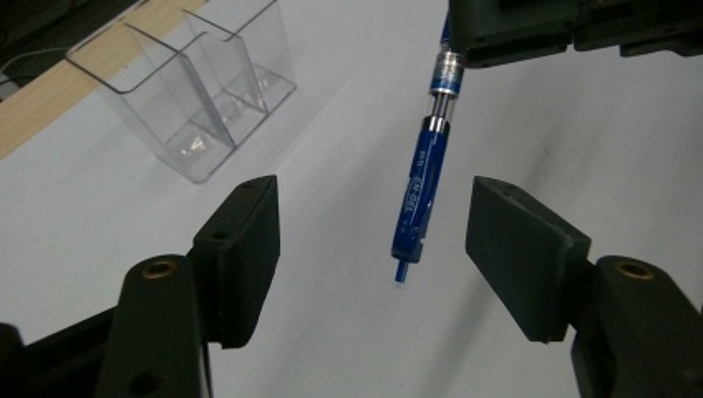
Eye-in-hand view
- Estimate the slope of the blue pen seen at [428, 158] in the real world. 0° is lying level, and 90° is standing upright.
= 26°
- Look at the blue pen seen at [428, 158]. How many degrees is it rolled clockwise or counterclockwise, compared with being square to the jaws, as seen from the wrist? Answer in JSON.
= {"direction": "clockwise", "degrees": 14}
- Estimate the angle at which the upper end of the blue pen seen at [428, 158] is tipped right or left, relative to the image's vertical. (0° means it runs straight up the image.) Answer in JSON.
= {"direction": "right", "degrees": 14}
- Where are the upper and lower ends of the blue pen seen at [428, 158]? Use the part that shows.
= [461, 20] and [398, 282]
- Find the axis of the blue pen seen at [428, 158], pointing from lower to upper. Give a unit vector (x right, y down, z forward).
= [0.24, -0.97, 0.00]
